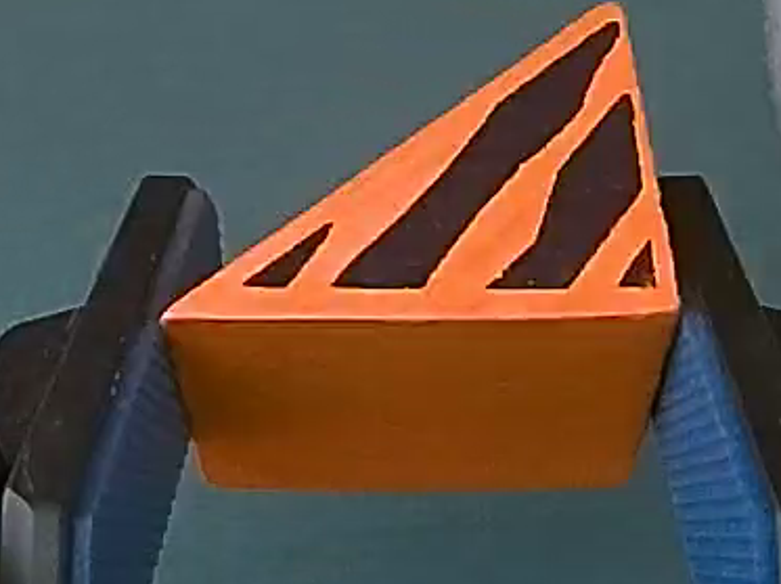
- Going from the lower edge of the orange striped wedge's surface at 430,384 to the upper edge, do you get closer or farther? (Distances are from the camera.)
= Closer.
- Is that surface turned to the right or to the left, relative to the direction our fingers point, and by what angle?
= To the right by 1°.
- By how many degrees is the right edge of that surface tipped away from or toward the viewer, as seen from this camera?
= Away from the viewer by 2°.
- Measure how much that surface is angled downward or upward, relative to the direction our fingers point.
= Downward by 15°.
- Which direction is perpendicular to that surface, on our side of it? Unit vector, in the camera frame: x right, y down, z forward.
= x=-0.01, y=0.76, z=-0.65
